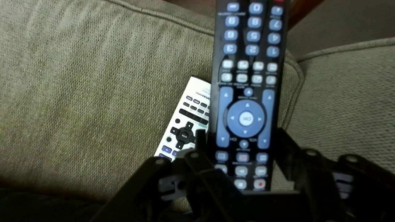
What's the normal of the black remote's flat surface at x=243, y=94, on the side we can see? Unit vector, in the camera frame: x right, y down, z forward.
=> x=-0.03, y=0.13, z=-0.99
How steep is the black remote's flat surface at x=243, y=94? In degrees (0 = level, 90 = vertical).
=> 8°
